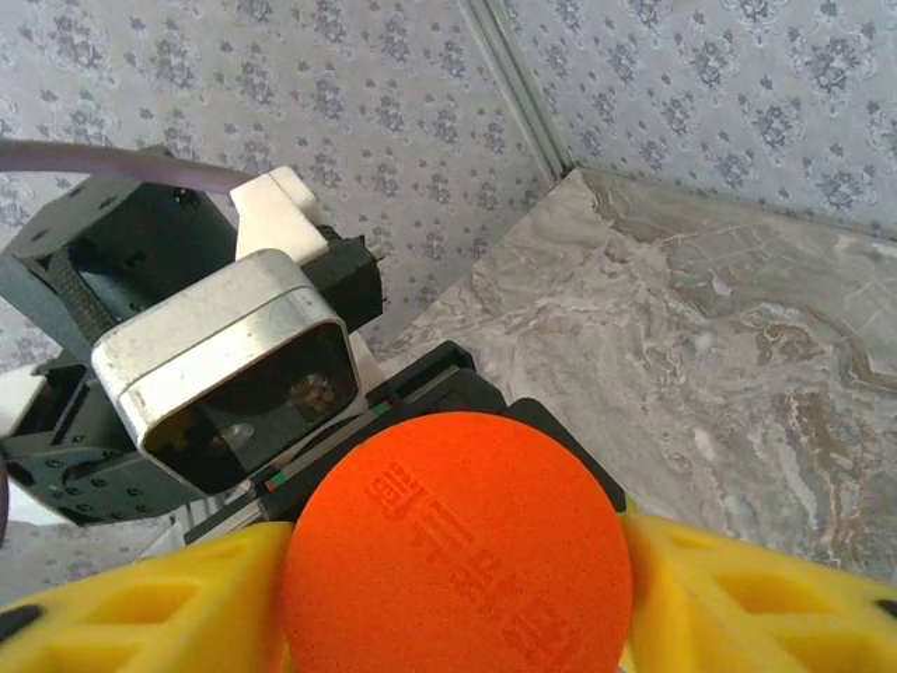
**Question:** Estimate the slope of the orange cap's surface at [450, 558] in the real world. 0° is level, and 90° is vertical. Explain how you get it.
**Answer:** Normal (right, down, forward): (-0.02, -0.51, -0.86)
Up: (-0.50, -0.61, -0.62)
Result: 32°

